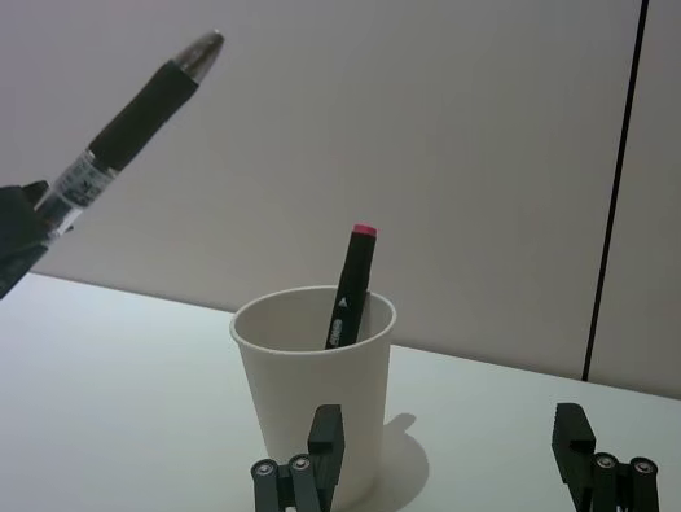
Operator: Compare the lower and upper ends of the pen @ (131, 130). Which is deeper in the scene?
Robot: Lower.
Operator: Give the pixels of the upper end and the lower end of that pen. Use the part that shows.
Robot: (220, 34) and (38, 230)
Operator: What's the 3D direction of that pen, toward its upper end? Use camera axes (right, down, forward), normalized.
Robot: x=0.71, y=-0.69, z=-0.14
